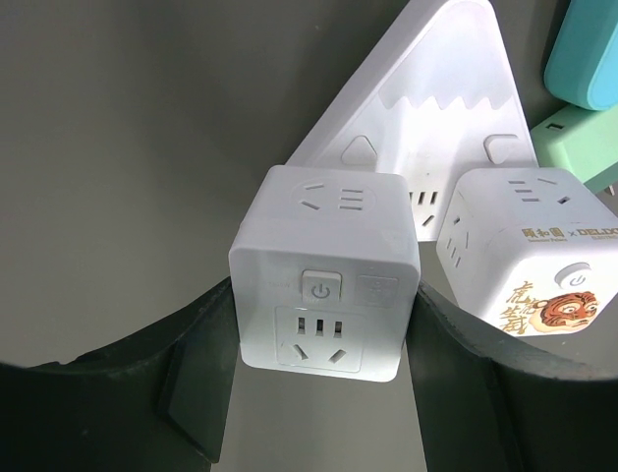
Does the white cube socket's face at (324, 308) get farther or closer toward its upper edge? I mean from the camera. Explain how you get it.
Normal (right, down, forward): x=-0.11, y=0.52, z=-0.85
Result: closer

